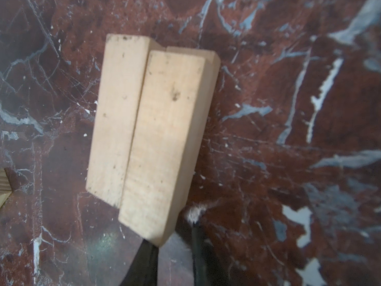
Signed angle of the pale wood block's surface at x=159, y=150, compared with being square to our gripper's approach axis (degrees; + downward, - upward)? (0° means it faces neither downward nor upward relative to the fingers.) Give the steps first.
Normal (right, down, forward): (-0.30, 0.11, -0.95)
Fingers: (-0.10, -0.50, 0.86)
Result: -24
